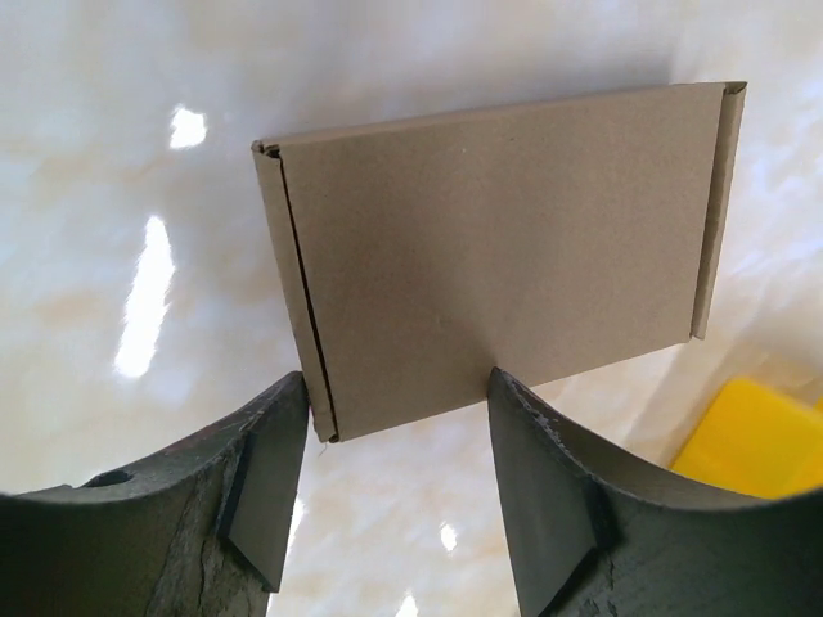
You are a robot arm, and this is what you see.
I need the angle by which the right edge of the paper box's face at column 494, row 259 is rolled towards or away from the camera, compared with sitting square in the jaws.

away by 16 degrees

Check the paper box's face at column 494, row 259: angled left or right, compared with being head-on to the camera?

right

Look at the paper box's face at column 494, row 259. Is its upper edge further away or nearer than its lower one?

nearer

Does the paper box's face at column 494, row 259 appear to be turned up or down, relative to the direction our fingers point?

up

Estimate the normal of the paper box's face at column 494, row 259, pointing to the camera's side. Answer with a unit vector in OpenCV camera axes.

[0.28, 0.36, -0.89]

